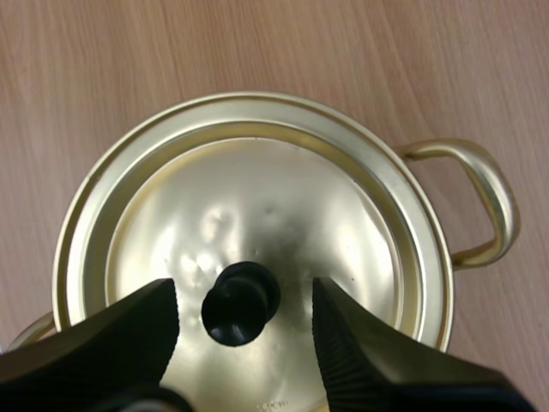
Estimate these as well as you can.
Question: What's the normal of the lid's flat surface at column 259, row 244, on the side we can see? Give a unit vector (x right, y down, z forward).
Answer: x=-0.13, y=-0.02, z=-0.99

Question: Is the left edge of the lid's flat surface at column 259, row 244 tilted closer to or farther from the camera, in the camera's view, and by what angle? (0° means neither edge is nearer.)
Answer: 10° farther from the camera

